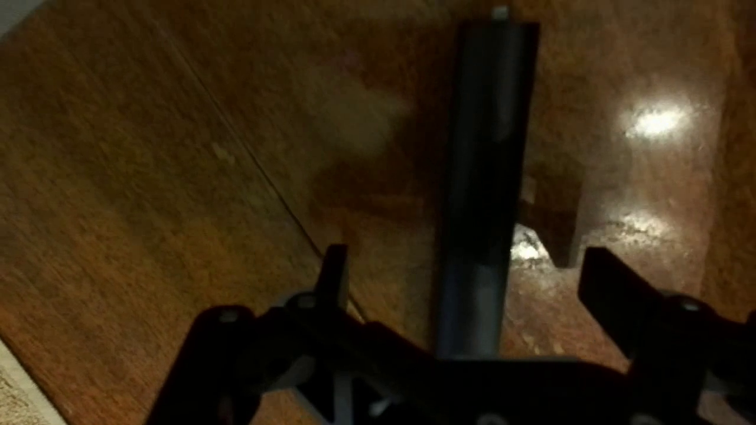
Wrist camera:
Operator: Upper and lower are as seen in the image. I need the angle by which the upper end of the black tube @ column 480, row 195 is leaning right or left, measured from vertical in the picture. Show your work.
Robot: Ends: upper column 496, row 20; lower column 465, row 362
Result: 5 deg right
